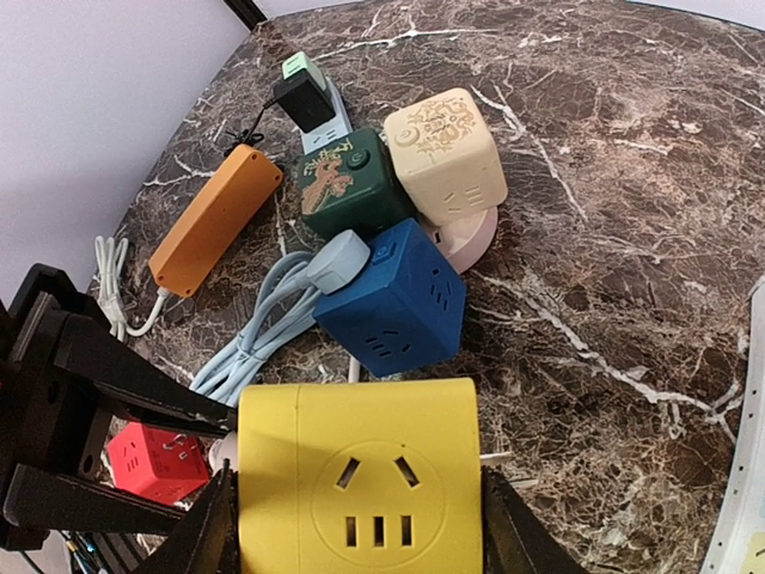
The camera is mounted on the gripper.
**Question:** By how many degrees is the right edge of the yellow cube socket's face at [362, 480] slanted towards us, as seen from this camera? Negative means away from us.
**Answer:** 5

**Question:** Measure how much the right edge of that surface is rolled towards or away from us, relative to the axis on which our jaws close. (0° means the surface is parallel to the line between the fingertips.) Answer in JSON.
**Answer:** {"direction": "towards", "degrees": 3}

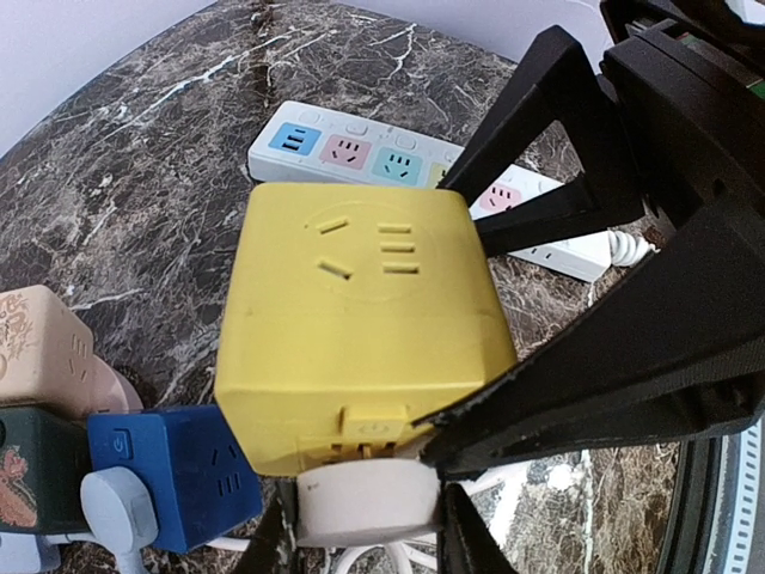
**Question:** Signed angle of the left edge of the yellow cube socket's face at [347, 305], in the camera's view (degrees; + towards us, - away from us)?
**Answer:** 5

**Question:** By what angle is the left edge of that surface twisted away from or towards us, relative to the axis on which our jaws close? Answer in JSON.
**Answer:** {"direction": "towards", "degrees": 8}

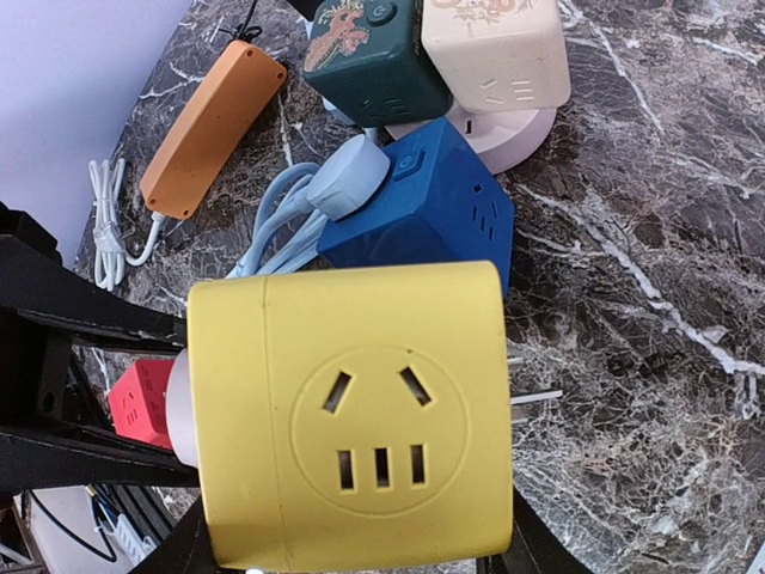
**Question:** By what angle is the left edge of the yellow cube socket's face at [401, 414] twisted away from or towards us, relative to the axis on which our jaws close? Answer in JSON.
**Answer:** {"direction": "towards", "degrees": 2}

